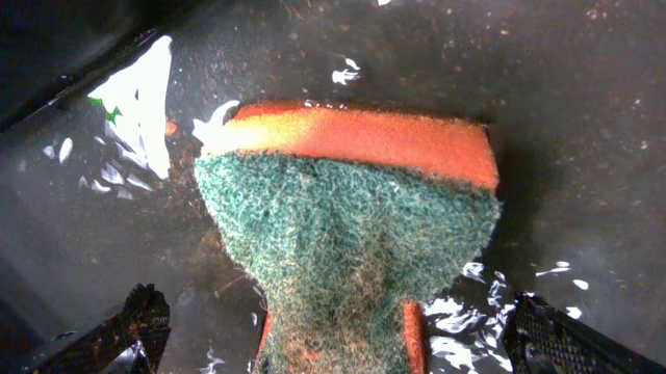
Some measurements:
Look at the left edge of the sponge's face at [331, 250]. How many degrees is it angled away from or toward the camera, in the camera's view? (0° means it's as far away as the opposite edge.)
Away by 7°.
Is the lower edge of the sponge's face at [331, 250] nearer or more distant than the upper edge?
More distant.
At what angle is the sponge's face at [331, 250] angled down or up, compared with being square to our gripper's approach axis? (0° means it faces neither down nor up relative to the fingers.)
Up by 10°.
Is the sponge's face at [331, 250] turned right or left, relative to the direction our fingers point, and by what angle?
Left by 6°.
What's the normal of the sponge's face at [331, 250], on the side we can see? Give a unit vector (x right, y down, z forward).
x=-0.11, y=0.27, z=-0.96
